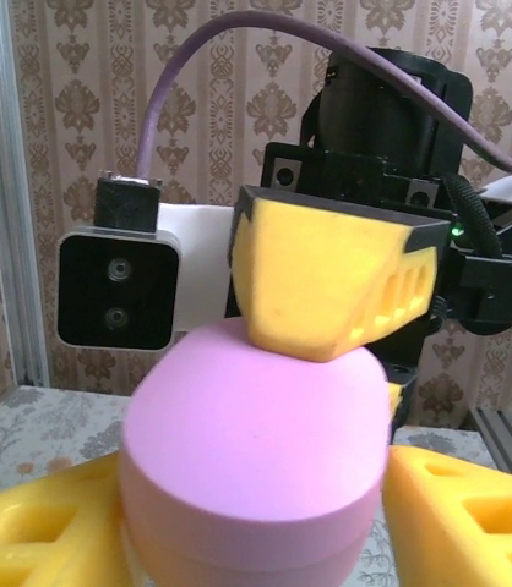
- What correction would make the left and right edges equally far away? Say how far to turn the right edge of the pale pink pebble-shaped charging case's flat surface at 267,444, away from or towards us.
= turn it towards us by 12°
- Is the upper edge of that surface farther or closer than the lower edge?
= farther
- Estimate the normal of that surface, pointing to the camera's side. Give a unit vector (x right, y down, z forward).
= [0.13, -0.87, -0.48]
